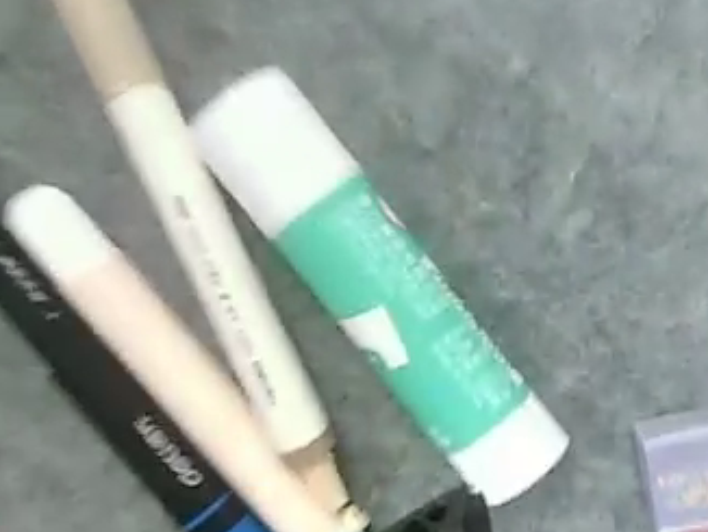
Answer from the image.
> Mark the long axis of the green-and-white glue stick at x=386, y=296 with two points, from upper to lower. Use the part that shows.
x=226, y=89 and x=532, y=484
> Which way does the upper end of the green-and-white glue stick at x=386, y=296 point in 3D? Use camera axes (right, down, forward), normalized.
x=-0.60, y=-0.80, z=0.07
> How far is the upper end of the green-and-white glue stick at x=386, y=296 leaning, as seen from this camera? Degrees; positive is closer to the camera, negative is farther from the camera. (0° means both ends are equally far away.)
-2
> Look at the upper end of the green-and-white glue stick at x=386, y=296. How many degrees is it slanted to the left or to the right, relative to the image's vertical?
left by 38 degrees
